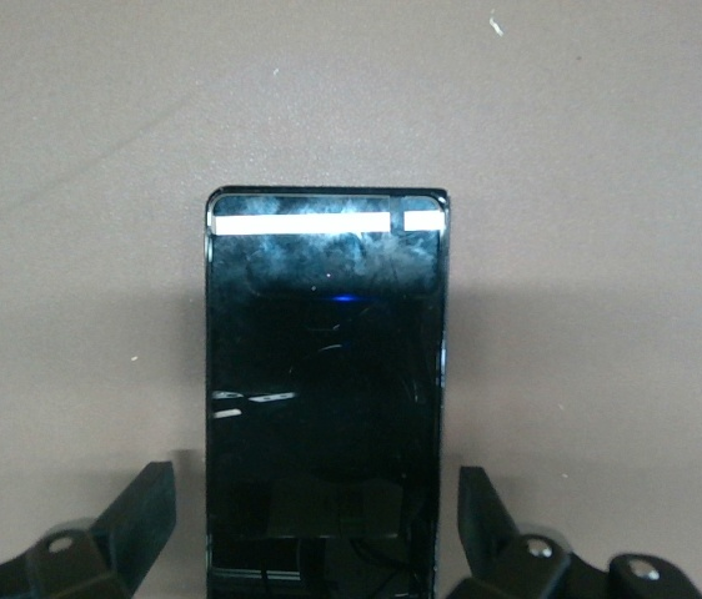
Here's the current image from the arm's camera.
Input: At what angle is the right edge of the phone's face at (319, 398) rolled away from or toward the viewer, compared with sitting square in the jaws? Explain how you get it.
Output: Normal (right, down, forward): (0.01, 0.10, -1.00)
Line between the fingertips: (1.00, -0.01, 0.00)
Result: 0 deg
